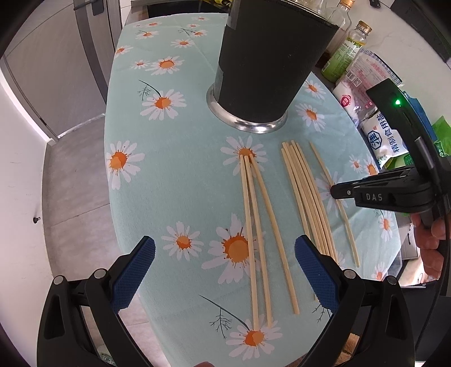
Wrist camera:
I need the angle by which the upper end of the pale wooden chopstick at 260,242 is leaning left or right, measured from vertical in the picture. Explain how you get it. Ends: upper 246,156; lower 270,327
Result: 8 degrees left
